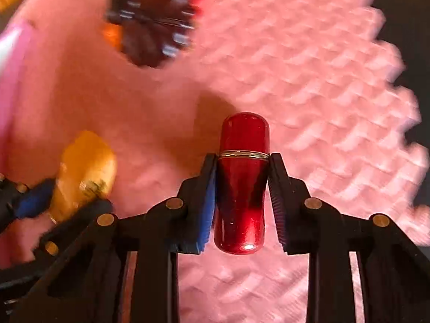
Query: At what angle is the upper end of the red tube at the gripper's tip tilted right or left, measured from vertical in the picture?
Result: Right by 4°.
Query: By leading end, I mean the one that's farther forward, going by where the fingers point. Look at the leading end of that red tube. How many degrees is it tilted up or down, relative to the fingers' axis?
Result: Up by 49°.
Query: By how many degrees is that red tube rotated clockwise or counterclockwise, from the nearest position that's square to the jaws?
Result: Clockwise by 5°.
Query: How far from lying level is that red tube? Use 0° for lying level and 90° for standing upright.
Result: 0°.
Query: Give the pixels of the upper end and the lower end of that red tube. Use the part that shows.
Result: (246,112) and (236,254)
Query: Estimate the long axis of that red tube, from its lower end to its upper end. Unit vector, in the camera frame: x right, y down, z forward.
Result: [0.11, -0.98, 0.18]
